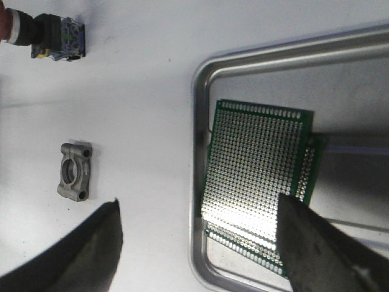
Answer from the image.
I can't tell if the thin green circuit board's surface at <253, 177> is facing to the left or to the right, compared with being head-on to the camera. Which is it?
left
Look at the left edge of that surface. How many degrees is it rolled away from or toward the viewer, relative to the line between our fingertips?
37° away
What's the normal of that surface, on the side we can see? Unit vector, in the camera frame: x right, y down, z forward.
(-0.61, 0.01, -0.80)
